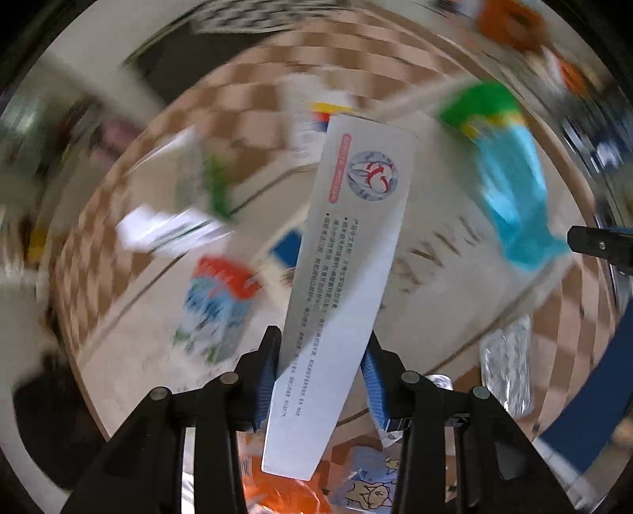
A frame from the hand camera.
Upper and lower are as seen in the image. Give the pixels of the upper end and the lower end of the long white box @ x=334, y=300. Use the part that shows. x=372, y=118 and x=287, y=478
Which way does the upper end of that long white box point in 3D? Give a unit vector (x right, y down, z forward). (0.21, -0.97, -0.09)
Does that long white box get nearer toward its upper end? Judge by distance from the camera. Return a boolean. True
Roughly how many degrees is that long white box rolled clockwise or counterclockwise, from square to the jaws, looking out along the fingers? 12° clockwise
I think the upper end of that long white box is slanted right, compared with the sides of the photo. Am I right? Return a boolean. True
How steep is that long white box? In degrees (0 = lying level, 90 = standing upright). 10°
